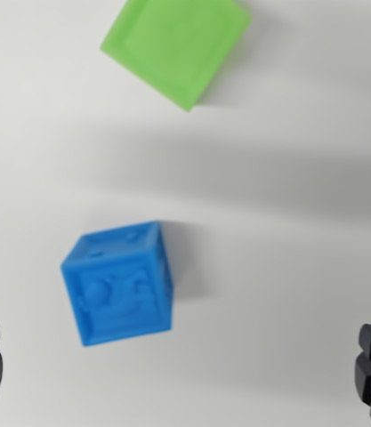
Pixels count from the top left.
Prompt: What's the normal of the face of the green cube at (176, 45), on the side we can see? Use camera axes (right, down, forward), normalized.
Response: (0.00, 0.31, -0.95)

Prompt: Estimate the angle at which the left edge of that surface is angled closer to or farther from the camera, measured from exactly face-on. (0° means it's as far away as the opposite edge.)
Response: 1 degree farther

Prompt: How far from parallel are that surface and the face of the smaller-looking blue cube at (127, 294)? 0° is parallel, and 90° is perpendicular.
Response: 5 degrees

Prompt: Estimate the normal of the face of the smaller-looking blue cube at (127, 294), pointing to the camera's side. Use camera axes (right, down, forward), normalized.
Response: (0.03, 0.23, -0.97)

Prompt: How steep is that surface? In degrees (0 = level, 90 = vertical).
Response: 3 degrees

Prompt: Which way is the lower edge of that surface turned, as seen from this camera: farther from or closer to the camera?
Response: Farther

